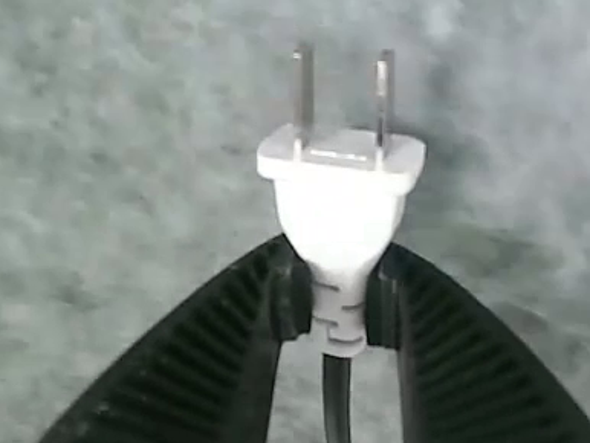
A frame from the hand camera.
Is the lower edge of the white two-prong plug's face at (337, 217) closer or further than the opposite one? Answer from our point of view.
further

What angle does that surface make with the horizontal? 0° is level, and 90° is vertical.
6°

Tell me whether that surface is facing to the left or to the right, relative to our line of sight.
left

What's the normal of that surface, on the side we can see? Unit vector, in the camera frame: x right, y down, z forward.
[-0.25, 0.56, -0.79]

